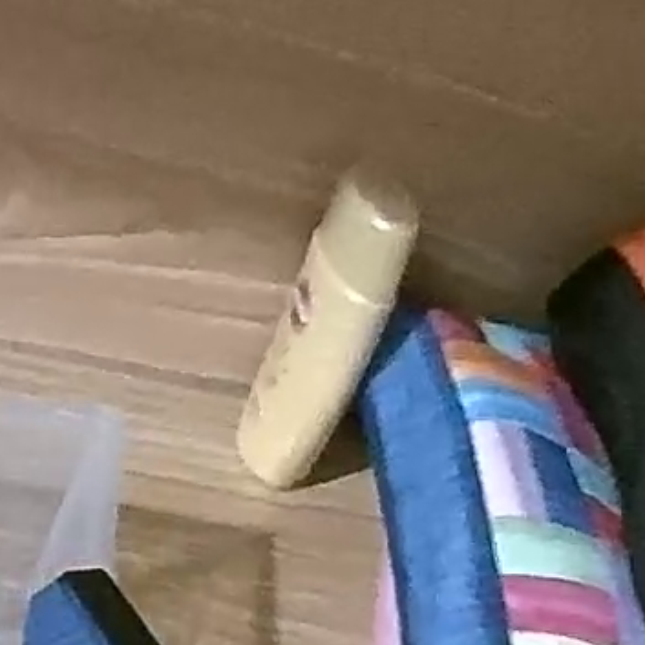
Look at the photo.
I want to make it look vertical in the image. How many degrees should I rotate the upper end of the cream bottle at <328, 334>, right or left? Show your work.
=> Ends: upper <391, 182>; lower <257, 482>
Result: turn it left by 24°
